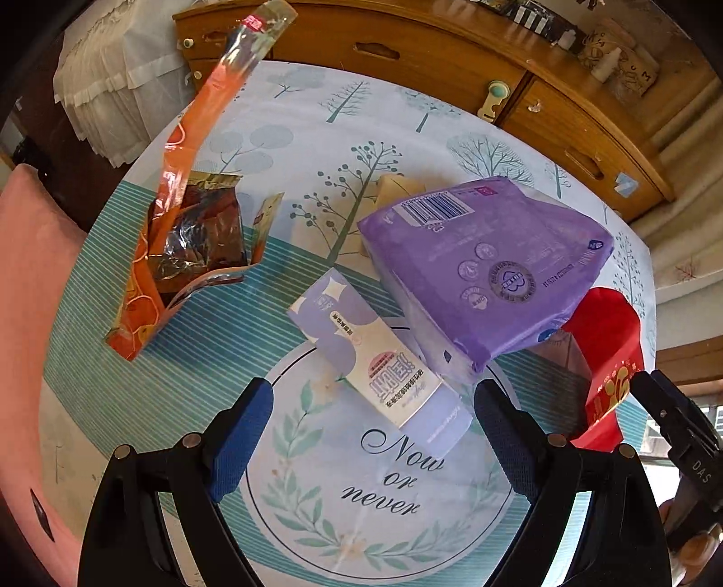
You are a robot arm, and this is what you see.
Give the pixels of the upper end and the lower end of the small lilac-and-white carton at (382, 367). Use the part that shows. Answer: (307, 289) and (458, 443)
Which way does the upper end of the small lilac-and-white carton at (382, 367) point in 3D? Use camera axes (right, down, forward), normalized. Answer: x=-0.69, y=-0.72, z=0.11
